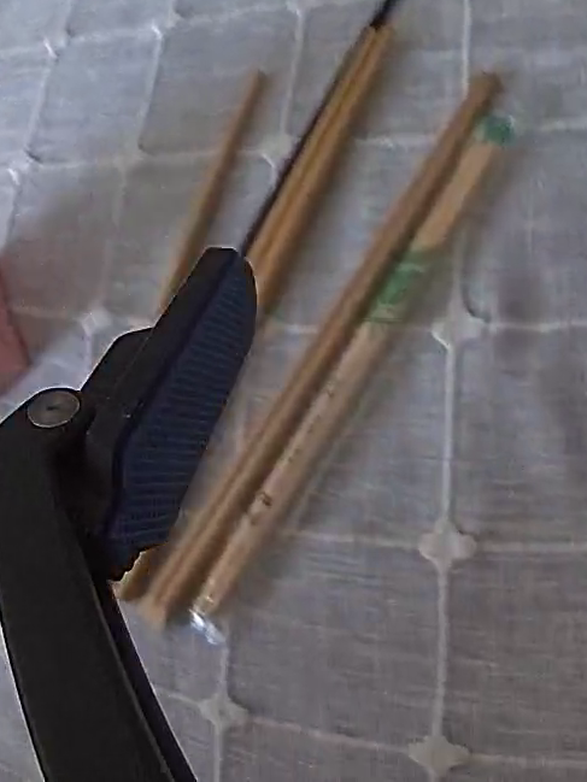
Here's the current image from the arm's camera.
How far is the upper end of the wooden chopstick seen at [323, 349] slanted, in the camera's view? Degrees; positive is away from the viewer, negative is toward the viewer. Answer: -1
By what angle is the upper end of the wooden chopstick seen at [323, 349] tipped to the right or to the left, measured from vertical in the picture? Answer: to the right by 32 degrees
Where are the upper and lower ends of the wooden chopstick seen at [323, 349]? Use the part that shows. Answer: [494, 74] and [155, 617]
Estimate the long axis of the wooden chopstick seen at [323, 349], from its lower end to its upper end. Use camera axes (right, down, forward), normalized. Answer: x=0.53, y=-0.85, z=-0.09
